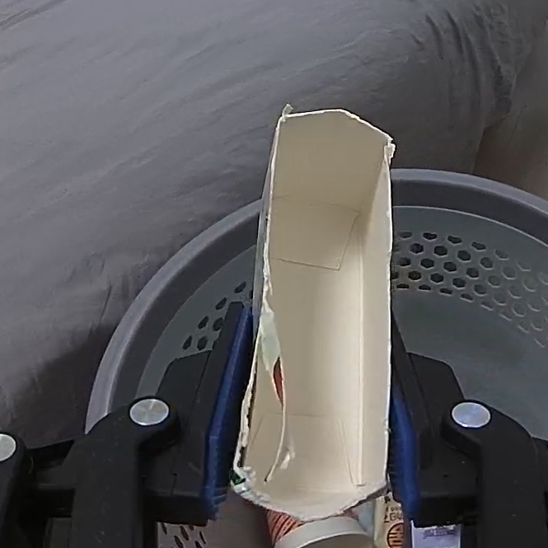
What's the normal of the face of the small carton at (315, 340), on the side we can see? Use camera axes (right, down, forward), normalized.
[0.08, -0.34, -0.94]
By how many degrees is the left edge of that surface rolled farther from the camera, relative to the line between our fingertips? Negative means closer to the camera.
-7
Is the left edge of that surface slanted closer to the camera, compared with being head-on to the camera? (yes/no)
yes
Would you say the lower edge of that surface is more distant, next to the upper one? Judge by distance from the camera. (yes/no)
no
